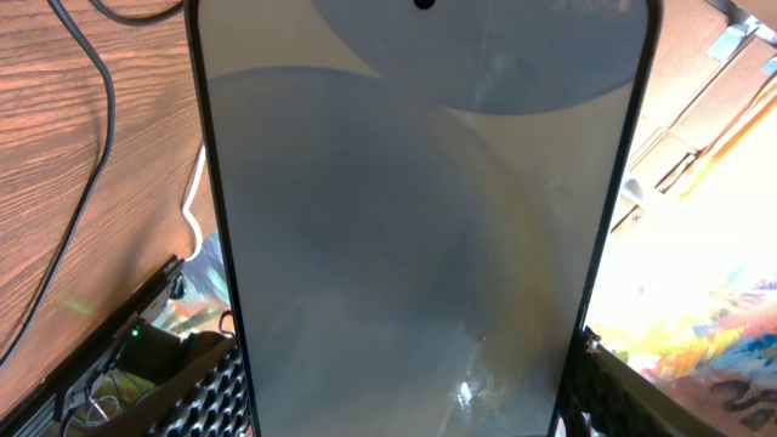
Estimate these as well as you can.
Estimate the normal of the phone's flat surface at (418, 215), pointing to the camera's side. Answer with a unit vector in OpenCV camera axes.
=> (-0.06, 0.36, -0.93)
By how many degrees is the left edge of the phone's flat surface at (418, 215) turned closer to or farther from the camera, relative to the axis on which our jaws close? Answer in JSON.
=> {"direction": "farther", "degrees": 3}
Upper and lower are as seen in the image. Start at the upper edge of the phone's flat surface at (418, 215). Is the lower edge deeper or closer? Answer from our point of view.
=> deeper
